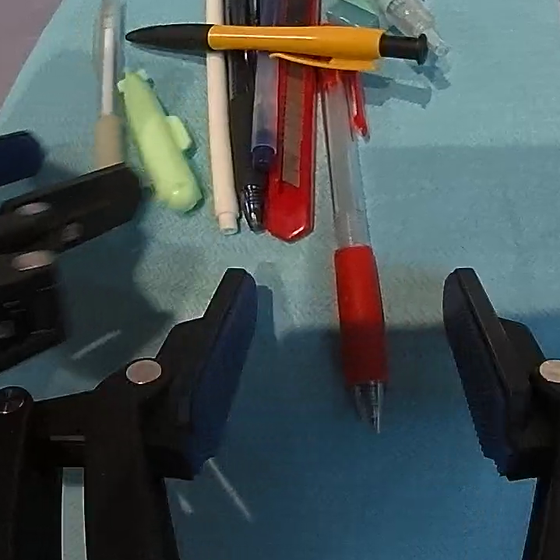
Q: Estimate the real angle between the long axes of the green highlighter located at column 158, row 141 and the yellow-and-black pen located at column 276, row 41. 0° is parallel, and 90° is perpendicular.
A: 41°
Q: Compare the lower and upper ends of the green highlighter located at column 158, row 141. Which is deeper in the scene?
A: the upper end
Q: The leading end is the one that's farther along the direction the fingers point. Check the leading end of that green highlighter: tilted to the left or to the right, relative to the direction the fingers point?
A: left
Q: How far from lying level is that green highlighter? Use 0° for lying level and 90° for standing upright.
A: 3°
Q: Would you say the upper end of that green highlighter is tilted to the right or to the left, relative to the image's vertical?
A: left
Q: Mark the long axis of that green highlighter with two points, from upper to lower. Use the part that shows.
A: column 129, row 71 and column 189, row 210
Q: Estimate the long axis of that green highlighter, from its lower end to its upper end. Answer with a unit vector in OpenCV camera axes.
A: (-0.48, -0.82, 0.30)
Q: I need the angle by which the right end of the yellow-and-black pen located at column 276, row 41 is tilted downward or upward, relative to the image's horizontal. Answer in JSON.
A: {"direction": "down", "degrees": 4}
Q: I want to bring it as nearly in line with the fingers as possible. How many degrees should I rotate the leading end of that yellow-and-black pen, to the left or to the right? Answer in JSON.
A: {"turn": "right", "degrees": 68}
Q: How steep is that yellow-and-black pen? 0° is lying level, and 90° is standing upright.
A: 6°
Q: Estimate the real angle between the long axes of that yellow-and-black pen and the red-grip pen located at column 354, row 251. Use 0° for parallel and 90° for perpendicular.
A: 66°
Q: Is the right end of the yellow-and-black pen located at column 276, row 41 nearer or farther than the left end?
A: nearer
